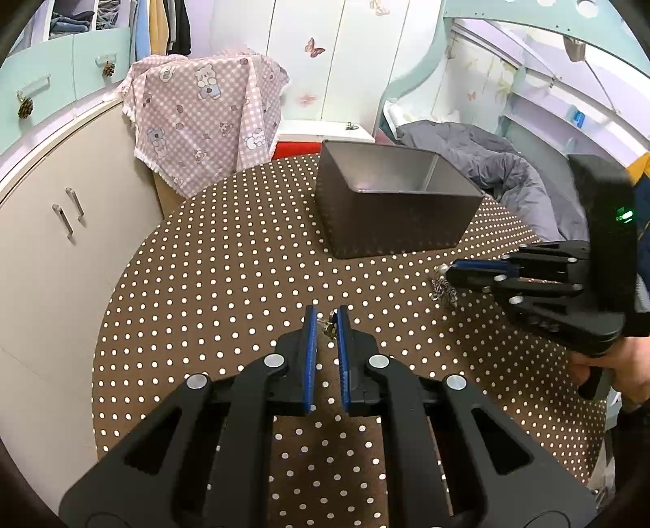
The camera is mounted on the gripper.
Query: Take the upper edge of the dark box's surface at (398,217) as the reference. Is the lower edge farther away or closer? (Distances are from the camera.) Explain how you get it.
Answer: Normal (right, down, forward): [0.23, 0.75, -0.62]
Result: farther away
